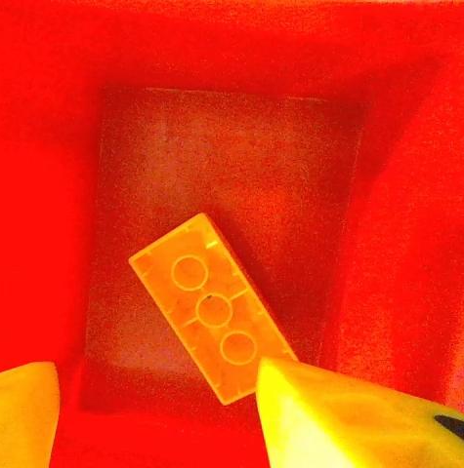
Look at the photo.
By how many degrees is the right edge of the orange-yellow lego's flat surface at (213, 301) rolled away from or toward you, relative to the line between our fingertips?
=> Toward by 10 degrees
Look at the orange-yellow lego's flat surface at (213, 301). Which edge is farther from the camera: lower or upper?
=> Lower
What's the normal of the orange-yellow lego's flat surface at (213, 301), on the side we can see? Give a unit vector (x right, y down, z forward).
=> (0.02, 0.16, -0.99)
